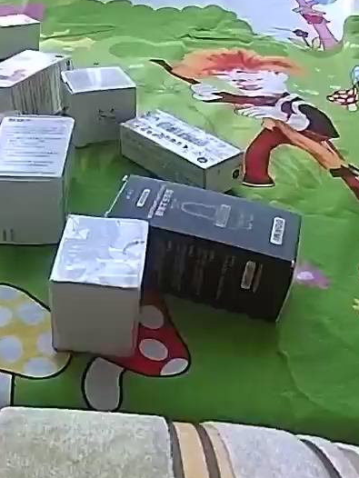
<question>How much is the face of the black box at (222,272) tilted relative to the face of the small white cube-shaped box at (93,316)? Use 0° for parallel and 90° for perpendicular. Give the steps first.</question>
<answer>Normal (right, down, forward): [-0.22, 0.57, -0.79]
Other normal: [-0.04, 0.64, -0.77]
Result: 11°</answer>
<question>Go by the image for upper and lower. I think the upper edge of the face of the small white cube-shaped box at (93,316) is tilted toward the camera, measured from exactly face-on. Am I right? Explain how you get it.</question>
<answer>Normal (right, down, forward): [-0.04, 0.64, -0.77]
Result: yes</answer>
